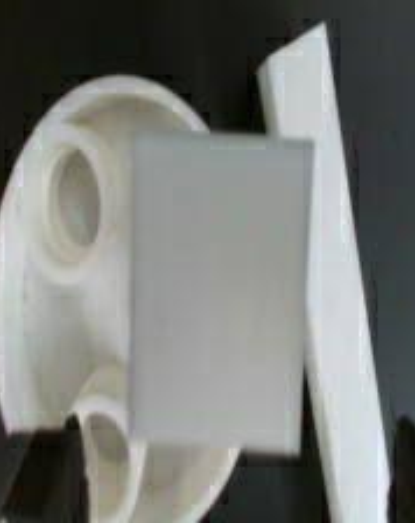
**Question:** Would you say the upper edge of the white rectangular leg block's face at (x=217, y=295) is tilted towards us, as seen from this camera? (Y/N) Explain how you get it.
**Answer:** Normal (right, down, forward): x=-0.01, y=0.17, z=-0.99
Result: Y

